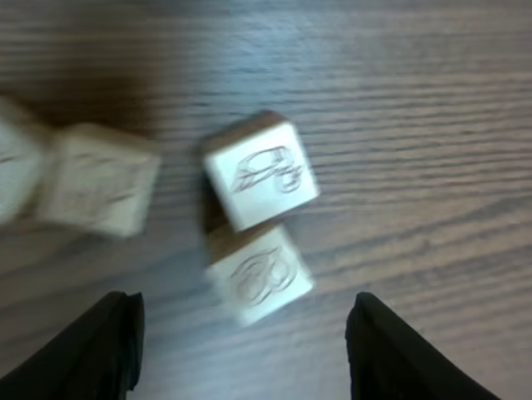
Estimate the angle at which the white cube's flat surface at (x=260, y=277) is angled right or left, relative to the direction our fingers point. 6 degrees right.
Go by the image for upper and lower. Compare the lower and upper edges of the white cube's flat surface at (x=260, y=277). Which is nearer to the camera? Upper.
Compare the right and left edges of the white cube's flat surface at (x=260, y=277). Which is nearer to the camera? Left.
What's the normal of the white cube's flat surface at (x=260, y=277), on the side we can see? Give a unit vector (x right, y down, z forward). x=0.18, y=0.30, z=-0.94
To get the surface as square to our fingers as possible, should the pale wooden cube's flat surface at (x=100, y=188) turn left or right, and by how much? Turn it 7 degrees left.
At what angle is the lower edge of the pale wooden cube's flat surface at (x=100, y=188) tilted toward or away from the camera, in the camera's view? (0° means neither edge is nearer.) 14 degrees away.
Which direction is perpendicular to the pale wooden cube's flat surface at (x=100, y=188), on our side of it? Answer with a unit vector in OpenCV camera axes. x=0.20, y=0.27, z=-0.94
